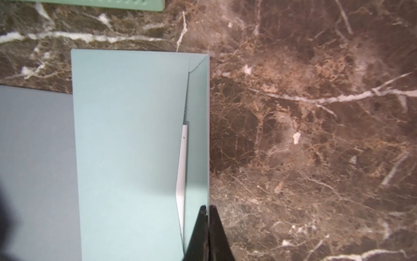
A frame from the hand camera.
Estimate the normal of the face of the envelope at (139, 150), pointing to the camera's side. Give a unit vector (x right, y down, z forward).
(0.10, 0.06, -0.99)
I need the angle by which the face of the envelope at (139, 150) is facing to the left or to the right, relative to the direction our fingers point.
6° to the right
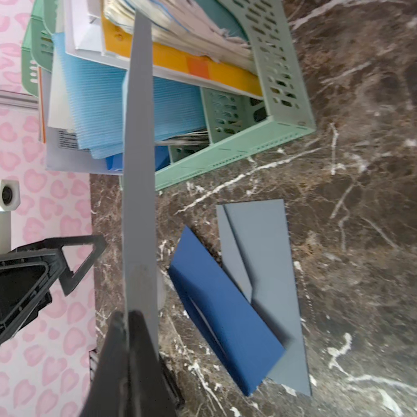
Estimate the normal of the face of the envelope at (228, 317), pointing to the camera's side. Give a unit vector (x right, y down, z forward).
(-0.70, 0.06, -0.71)
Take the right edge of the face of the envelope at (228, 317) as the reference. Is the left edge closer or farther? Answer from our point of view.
Farther
